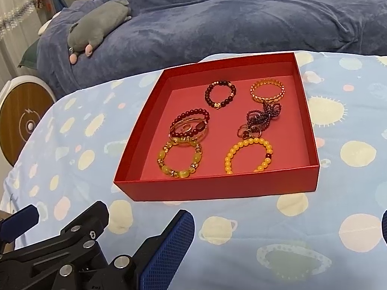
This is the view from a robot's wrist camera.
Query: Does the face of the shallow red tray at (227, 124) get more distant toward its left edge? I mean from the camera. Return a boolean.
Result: true
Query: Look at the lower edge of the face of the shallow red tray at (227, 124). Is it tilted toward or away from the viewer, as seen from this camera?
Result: toward
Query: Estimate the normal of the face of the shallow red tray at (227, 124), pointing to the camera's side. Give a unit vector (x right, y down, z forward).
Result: x=-0.33, y=-0.64, z=-0.69
